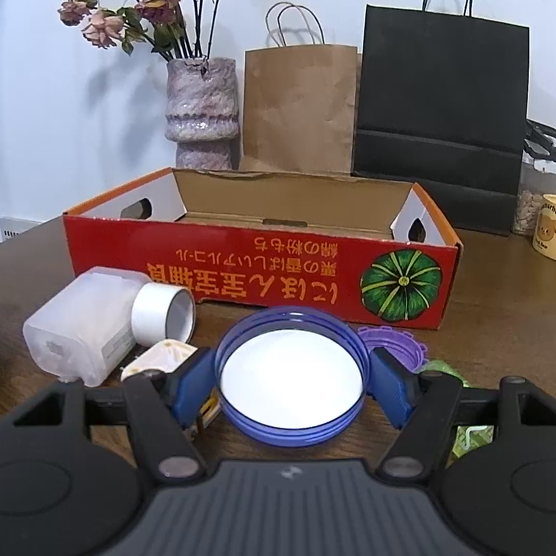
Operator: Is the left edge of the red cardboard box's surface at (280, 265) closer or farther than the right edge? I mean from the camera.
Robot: Farther
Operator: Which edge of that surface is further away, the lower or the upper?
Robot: The lower edge
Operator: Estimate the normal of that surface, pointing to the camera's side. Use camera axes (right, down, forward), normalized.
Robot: [-0.19, 0.47, -0.86]
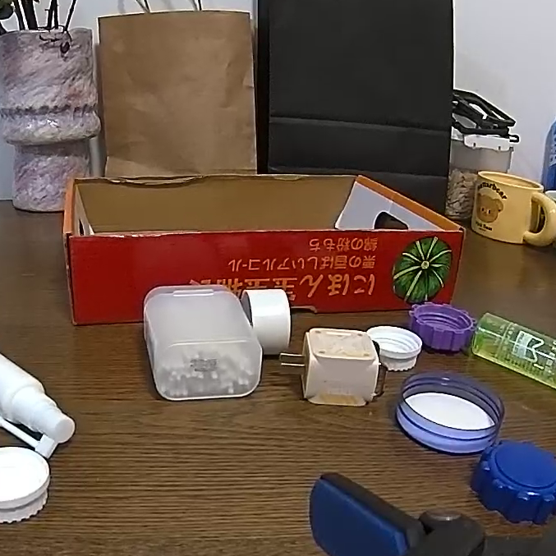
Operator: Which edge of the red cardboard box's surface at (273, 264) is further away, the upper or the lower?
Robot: The lower edge
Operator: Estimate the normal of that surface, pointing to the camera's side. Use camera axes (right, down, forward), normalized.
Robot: [0.29, 0.39, -0.87]
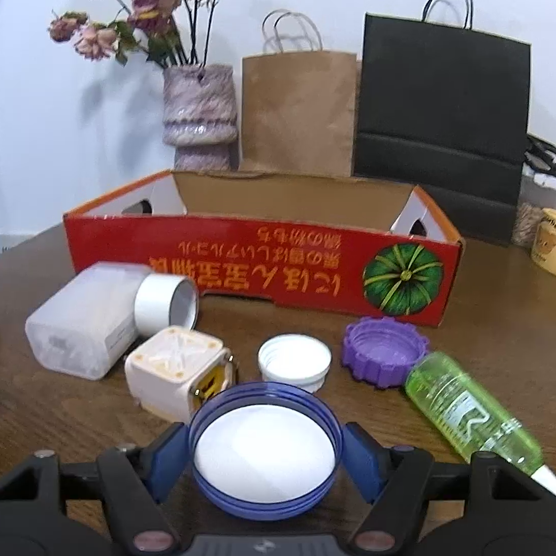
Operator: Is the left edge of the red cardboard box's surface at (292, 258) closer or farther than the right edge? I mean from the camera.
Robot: Farther
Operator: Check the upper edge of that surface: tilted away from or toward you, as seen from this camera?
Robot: Toward me
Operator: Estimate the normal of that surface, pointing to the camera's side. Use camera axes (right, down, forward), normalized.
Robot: [-0.19, 0.45, -0.87]
